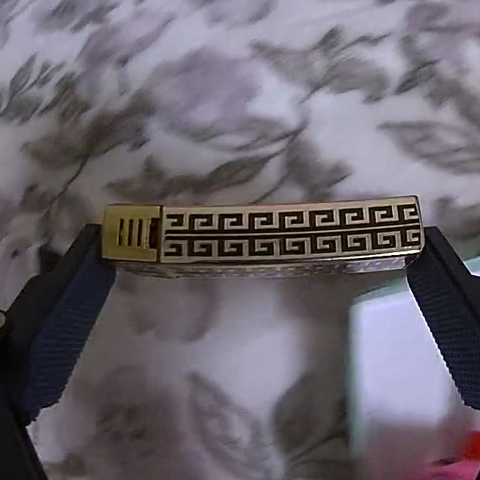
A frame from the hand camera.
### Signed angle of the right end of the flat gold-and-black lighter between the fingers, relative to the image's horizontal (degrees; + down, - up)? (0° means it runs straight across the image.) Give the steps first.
Ends: right (x=423, y=228); left (x=101, y=241)
Result: -2

